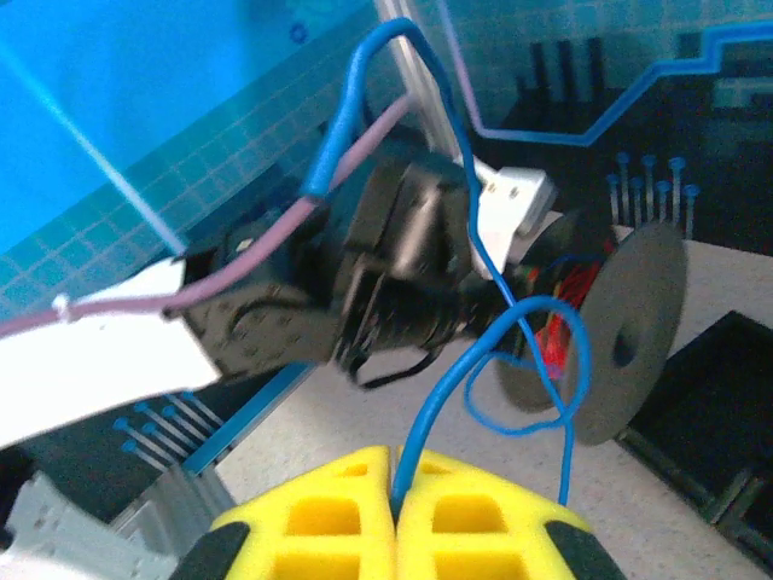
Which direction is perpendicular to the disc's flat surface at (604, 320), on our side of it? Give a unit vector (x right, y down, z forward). [0.58, 0.28, -0.76]
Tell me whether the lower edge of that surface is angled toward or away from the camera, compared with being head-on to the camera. Away.
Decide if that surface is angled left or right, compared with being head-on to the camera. Right.
